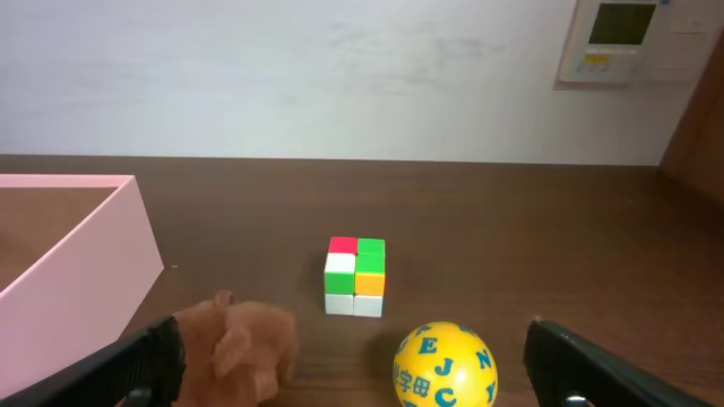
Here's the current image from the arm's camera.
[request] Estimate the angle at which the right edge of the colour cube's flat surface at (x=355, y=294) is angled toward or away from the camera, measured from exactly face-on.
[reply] Toward by 5 deg.
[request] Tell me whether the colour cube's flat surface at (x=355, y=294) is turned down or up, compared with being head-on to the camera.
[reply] Down.
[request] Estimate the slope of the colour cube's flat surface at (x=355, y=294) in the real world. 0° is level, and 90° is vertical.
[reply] 89 deg.
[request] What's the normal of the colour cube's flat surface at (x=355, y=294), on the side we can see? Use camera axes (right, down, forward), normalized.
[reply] [-0.05, 0.52, -0.85]
